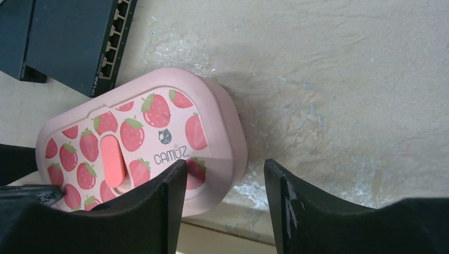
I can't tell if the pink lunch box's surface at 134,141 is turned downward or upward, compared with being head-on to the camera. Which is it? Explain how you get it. Normal (right, down, forward): [-0.37, 0.09, -0.93]
Result: Down.
